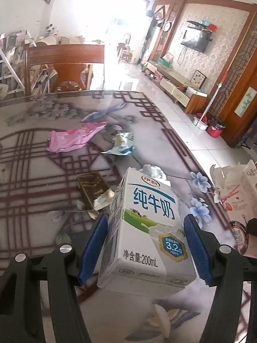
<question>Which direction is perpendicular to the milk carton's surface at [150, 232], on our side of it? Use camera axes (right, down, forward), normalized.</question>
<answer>[0.41, -0.75, -0.52]</answer>
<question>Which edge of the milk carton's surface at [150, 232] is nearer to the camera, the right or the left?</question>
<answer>left</answer>
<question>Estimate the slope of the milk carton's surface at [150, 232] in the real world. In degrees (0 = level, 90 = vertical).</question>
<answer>20 degrees</answer>
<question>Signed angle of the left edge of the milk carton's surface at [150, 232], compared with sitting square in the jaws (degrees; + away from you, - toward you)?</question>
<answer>-27</answer>
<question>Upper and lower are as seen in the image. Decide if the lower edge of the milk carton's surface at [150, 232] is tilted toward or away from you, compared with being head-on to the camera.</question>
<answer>toward</answer>
